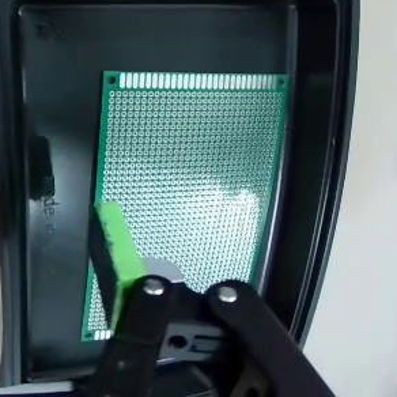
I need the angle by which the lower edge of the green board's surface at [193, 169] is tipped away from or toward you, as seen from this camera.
away by 22°

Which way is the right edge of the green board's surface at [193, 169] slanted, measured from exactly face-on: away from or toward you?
away

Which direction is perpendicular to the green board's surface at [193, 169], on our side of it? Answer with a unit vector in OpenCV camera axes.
(0.41, 0.40, -0.82)

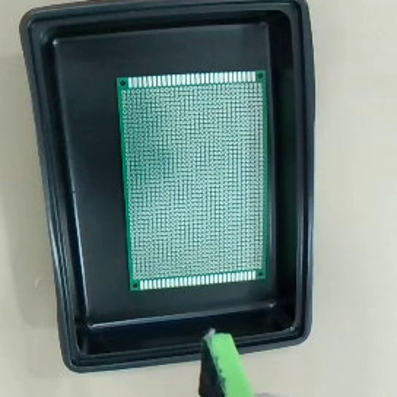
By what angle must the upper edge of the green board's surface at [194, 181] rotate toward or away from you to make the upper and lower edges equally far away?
turn it away from me by 14°

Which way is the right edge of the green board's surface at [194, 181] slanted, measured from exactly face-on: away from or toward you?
away

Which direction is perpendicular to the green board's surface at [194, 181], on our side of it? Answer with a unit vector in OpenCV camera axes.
(0.18, 0.26, -0.95)

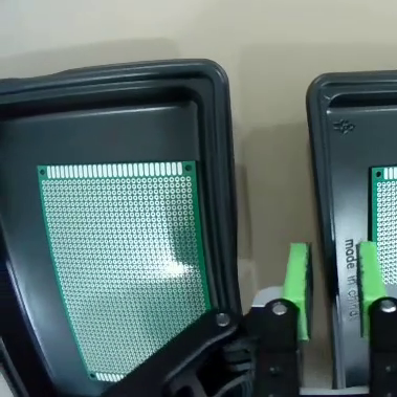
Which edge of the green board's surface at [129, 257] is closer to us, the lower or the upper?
upper

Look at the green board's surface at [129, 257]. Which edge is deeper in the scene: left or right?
left

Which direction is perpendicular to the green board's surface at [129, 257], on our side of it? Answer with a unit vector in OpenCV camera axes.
(-0.09, 0.22, -0.97)

